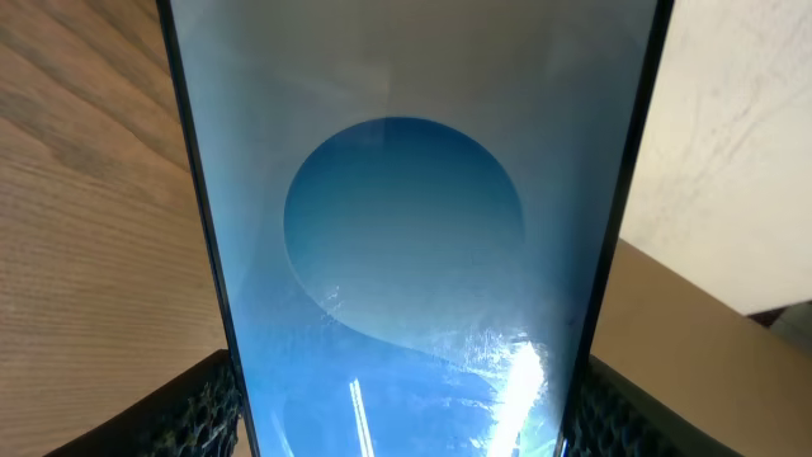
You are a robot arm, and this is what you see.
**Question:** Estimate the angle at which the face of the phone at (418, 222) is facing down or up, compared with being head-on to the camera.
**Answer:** 21 degrees down

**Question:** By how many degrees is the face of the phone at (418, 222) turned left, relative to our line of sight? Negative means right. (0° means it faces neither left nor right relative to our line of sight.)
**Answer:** 4

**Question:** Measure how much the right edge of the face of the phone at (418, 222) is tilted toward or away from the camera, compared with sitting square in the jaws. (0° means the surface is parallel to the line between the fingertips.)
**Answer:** 5 degrees toward the camera

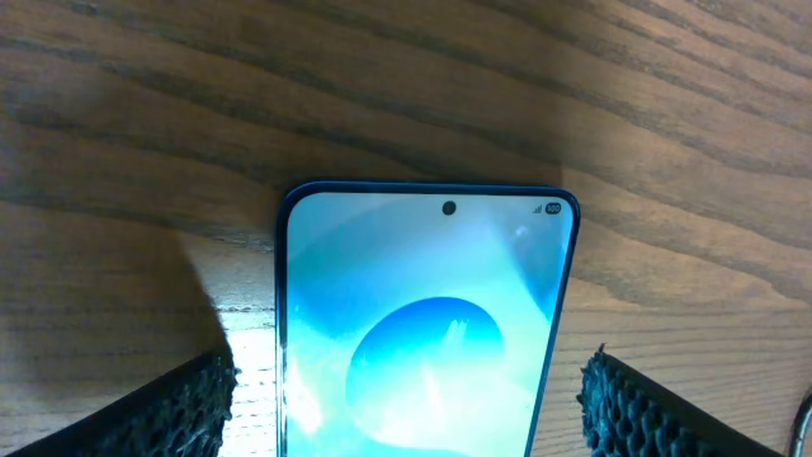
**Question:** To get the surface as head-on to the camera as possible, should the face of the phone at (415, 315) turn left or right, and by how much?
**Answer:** turn it 21 degrees left

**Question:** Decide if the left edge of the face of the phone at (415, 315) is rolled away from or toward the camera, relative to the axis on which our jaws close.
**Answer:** toward the camera

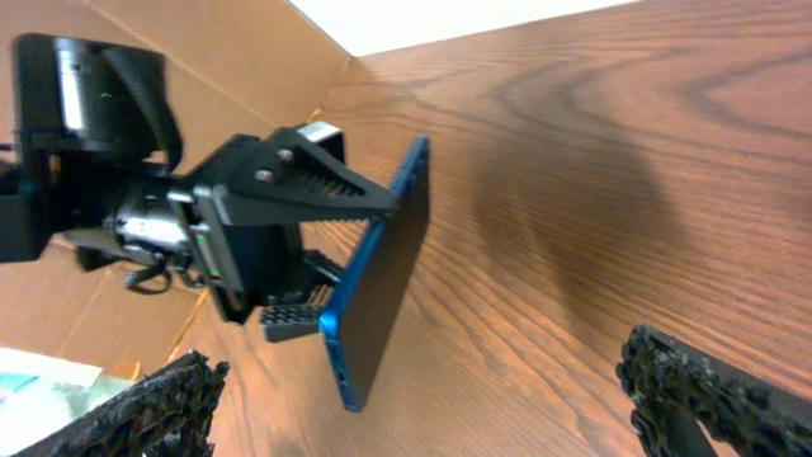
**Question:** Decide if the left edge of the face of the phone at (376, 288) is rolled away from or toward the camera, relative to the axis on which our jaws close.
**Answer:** toward the camera

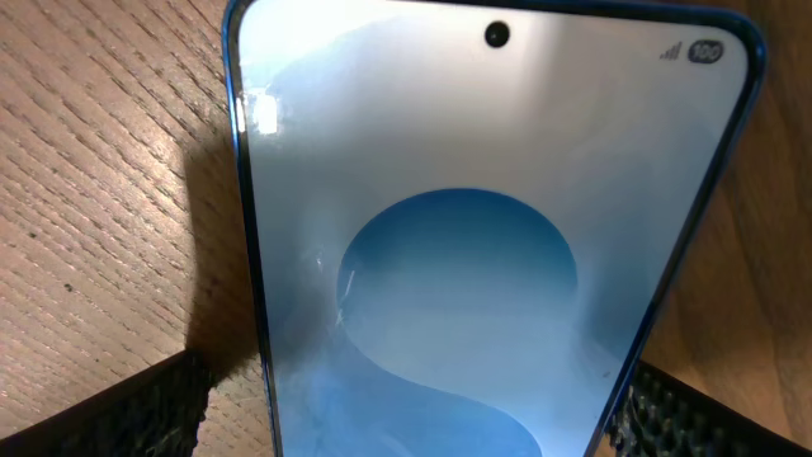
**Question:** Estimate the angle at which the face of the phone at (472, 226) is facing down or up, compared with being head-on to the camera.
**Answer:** 27 degrees down

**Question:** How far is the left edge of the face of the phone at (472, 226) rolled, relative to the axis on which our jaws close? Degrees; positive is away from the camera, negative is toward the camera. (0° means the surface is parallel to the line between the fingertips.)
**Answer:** 1

